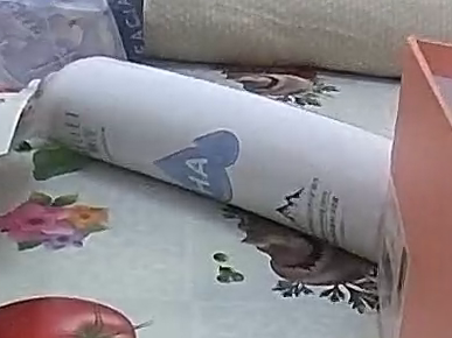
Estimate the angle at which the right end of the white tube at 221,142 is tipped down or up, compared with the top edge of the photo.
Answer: down by 19°
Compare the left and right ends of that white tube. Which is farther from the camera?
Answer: left
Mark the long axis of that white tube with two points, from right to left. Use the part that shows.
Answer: 397,211 and 40,88
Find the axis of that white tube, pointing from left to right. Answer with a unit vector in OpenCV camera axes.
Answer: x=0.81, y=0.30, z=-0.51
